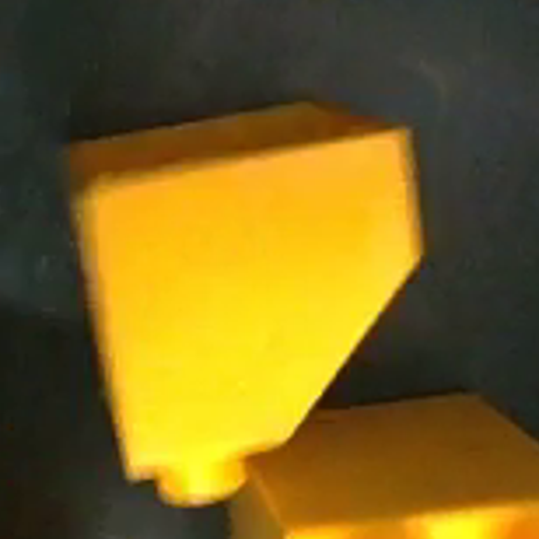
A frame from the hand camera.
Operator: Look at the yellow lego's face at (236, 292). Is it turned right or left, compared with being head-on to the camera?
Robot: right
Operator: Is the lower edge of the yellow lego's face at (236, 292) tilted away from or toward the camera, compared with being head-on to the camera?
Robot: away
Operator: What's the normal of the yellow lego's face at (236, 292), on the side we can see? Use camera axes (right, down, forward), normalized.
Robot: x=0.16, y=0.18, z=-0.97
